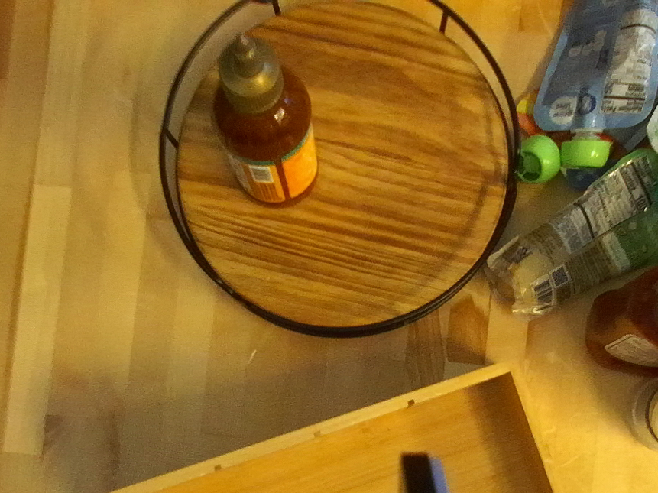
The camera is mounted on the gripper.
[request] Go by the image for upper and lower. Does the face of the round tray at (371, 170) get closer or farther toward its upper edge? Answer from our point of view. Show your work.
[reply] Normal (right, down, forward): [-0.04, -0.23, -0.97]
Result: Farther.
